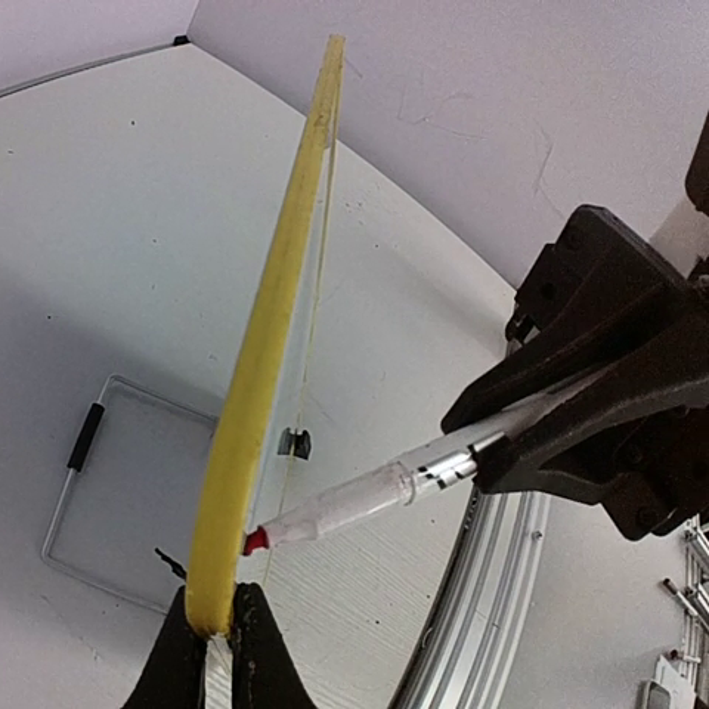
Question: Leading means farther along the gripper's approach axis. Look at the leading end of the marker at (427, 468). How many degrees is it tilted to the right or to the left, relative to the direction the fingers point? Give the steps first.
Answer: Ends: right (603, 367); left (241, 550)
Axis, left to right (right, down, forward): (0.84, -0.29, 0.47)
Fingers: (-0.23, -0.45, 0.87)
Result: 70 degrees right

